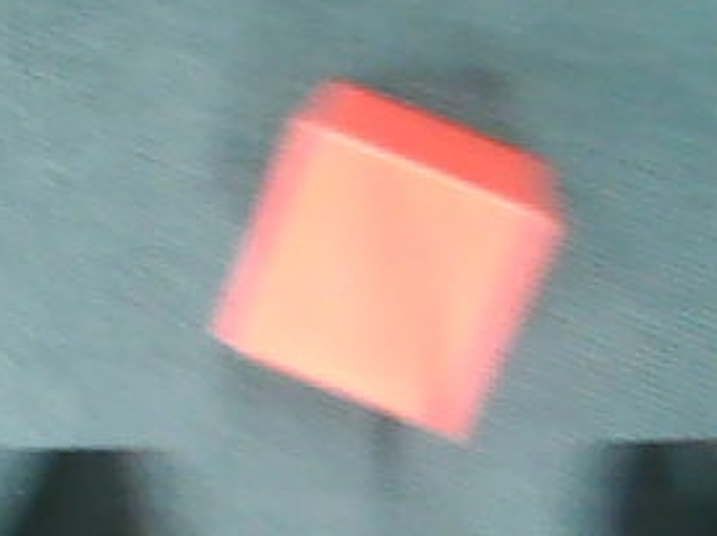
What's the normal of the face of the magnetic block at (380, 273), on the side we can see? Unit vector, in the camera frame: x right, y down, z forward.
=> [-0.15, 0.31, -0.94]
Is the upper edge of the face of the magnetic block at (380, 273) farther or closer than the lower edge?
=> closer
